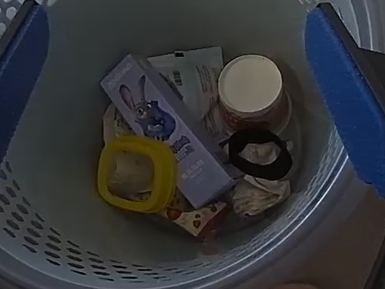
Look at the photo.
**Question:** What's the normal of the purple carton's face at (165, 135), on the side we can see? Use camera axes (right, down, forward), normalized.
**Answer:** x=-0.38, y=0.05, z=-0.92

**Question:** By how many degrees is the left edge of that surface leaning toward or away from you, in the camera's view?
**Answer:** 26 degrees away

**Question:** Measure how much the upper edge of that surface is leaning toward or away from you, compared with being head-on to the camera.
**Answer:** 2 degrees toward

